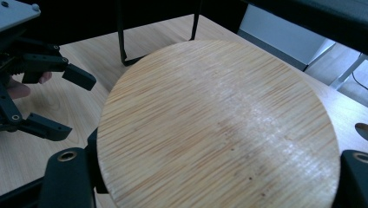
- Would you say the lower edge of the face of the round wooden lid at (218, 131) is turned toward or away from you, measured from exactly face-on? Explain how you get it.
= Normal (right, down, forward): (0.02, -0.51, -0.86)
Result: toward me
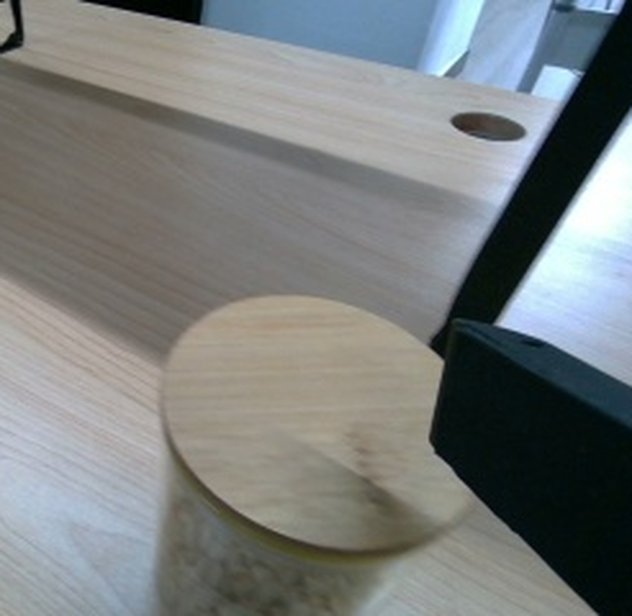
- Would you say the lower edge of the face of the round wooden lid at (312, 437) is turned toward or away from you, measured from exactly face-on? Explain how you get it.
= Normal (right, down, forward): (0.19, -0.73, -0.65)
Result: toward me
